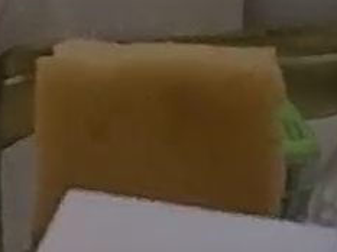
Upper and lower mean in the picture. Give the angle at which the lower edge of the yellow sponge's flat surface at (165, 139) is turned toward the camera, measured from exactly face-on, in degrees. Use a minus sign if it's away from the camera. -8
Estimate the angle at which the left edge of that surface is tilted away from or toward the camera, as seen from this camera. 4° away from the camera
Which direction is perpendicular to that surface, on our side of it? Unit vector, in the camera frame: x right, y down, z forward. x=-0.06, y=0.13, z=-0.99
